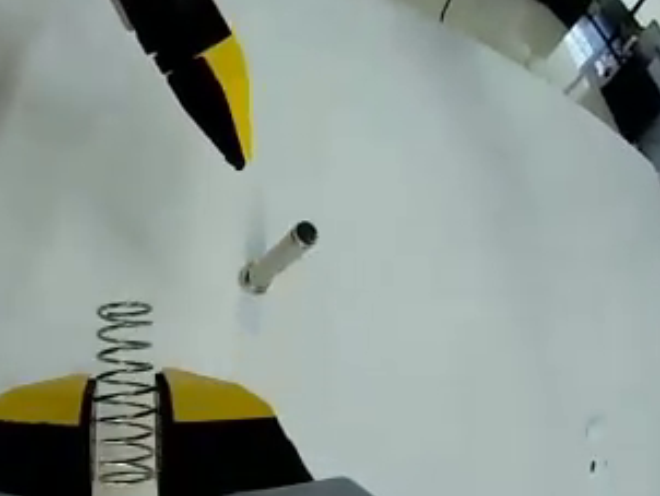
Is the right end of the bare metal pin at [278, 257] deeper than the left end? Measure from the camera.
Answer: no
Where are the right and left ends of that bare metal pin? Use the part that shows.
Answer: [313, 225] and [242, 288]
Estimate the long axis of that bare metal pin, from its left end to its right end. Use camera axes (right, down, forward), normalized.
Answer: [0.51, -0.39, -0.77]
